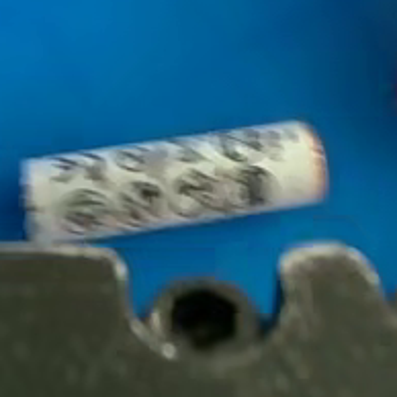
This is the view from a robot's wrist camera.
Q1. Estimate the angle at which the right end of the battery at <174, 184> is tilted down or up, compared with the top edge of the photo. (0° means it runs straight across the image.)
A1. up by 10 degrees

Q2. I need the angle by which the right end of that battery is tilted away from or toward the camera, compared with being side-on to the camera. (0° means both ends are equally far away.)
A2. away by 5 degrees

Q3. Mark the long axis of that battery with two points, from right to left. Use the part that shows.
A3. <326, 158> and <23, 210>

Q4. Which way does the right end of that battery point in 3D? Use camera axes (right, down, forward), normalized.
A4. x=0.98, y=-0.18, z=0.11

